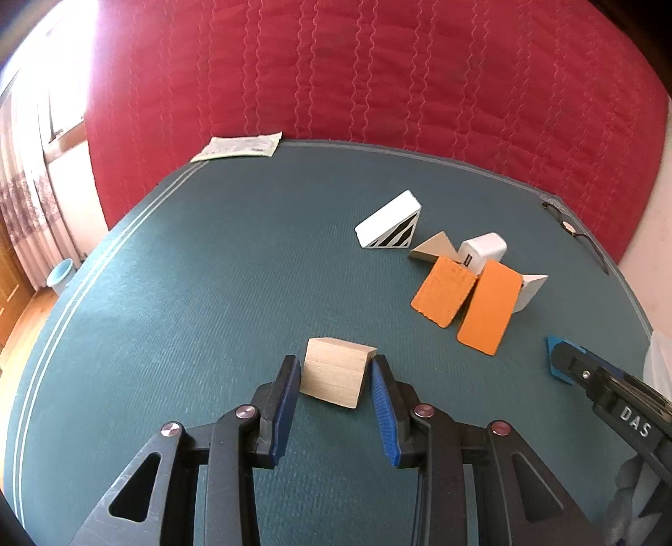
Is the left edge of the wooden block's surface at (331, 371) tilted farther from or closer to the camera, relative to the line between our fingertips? Farther.
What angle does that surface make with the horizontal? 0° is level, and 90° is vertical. 42°.
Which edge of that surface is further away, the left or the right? Left.
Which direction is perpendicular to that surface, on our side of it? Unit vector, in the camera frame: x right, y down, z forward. x=-0.37, y=-0.18, z=-0.91
